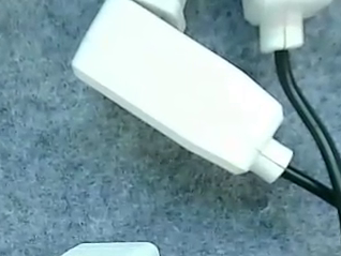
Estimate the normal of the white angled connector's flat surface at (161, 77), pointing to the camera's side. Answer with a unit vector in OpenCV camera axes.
x=-0.03, y=-0.12, z=-0.99
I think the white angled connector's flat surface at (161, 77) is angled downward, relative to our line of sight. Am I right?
nope
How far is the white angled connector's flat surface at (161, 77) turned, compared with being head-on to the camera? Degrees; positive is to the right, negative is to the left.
-3
